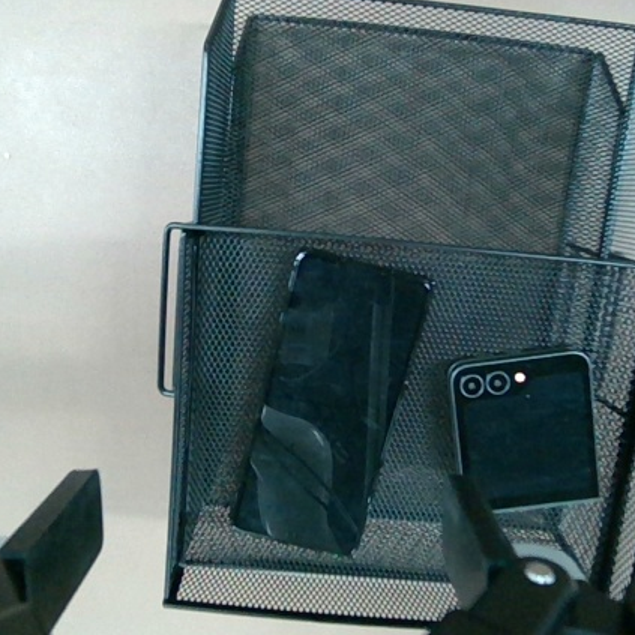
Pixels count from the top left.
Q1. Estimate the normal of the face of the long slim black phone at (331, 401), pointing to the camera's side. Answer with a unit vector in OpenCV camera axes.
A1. (-0.05, 0.19, -0.98)

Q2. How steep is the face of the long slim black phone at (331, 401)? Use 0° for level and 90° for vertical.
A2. 4°

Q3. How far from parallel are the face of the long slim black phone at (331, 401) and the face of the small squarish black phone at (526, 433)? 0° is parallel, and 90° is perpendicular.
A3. 3°

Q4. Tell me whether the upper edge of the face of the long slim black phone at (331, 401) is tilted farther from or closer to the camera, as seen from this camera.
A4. closer

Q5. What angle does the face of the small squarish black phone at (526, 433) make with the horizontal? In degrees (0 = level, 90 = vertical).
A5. 1°

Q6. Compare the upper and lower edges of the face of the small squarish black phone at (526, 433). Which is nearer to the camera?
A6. upper

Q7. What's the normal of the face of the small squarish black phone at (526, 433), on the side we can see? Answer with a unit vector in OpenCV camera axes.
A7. (0.01, 0.20, -0.98)

